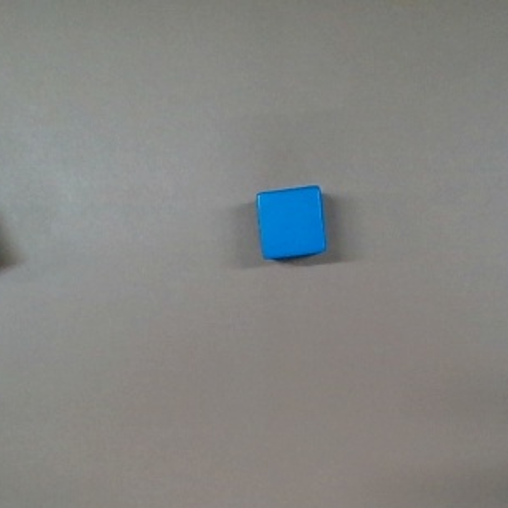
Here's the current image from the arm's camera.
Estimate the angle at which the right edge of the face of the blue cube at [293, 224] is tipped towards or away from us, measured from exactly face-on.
Towards us by 3°.
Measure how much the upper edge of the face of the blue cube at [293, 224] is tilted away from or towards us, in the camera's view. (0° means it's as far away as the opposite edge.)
Away from us by 3°.
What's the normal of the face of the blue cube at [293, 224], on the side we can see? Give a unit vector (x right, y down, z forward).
x=-0.11, y=-0.01, z=-0.99
